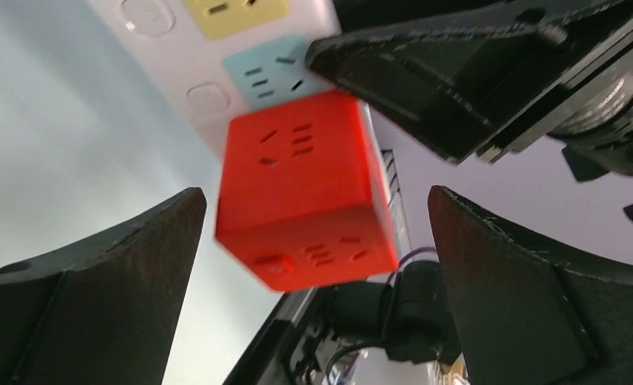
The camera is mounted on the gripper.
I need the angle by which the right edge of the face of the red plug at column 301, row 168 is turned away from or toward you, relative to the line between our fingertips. toward me by 15°
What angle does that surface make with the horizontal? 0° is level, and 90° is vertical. 81°
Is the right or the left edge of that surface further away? the left edge
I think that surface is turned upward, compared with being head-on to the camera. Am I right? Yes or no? yes
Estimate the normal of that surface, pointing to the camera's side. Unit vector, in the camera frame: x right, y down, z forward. (-0.28, -0.49, -0.83)
